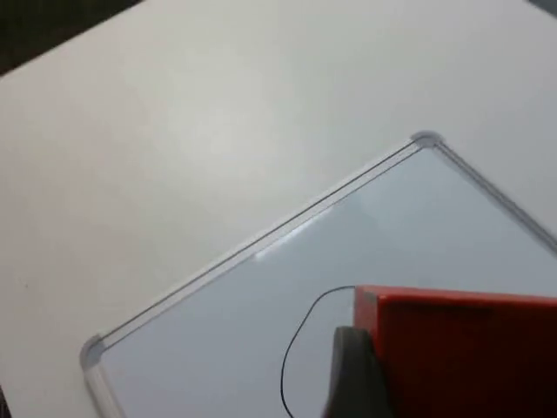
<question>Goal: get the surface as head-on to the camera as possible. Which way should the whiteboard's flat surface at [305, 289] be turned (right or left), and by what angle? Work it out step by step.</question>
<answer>Normal (right, down, forward): x=-0.15, y=-0.54, z=-0.83
Result: turn it right by 7 degrees</answer>
